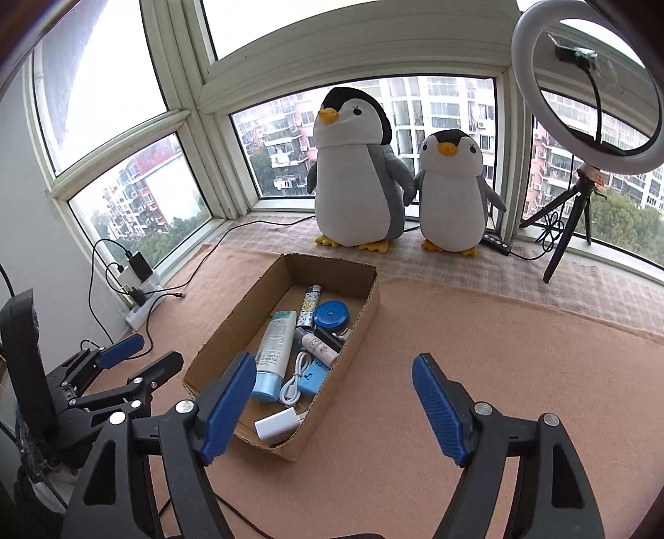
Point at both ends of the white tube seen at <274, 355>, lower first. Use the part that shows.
<262, 401> and <286, 308>
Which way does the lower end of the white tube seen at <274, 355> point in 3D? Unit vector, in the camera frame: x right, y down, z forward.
(-0.08, 0.60, -0.80)
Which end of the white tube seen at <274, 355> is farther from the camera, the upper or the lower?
upper
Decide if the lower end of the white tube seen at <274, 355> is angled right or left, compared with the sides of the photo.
left
